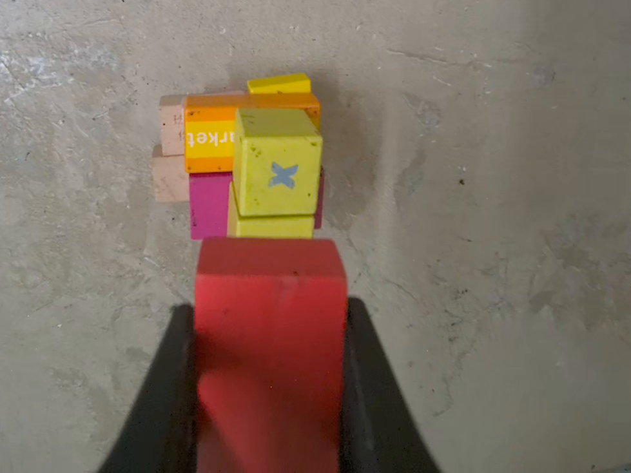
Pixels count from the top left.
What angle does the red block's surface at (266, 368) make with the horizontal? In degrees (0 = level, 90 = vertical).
16 degrees

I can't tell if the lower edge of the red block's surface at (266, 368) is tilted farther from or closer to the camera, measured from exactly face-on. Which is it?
farther from the camera

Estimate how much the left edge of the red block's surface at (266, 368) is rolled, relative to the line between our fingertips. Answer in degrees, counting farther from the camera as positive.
1

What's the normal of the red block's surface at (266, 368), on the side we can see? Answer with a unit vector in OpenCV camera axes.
x=0.12, y=0.37, z=-0.92

